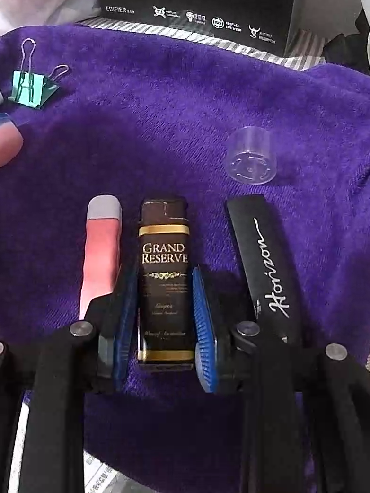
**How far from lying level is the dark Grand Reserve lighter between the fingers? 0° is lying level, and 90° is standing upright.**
3°

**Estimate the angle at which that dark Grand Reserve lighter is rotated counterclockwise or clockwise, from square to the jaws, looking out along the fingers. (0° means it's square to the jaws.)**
Counterclockwise by 2°

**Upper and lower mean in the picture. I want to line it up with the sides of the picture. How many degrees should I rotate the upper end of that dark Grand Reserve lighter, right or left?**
Turn it right by 1°

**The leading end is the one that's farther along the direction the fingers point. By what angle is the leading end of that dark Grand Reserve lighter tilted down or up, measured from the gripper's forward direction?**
Up by 47°

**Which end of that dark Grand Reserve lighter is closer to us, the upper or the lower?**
The lower end

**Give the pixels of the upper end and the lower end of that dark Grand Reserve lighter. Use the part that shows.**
(162,197) and (166,370)

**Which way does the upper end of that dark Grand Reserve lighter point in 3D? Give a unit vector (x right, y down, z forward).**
[-0.05, -0.94, 0.32]

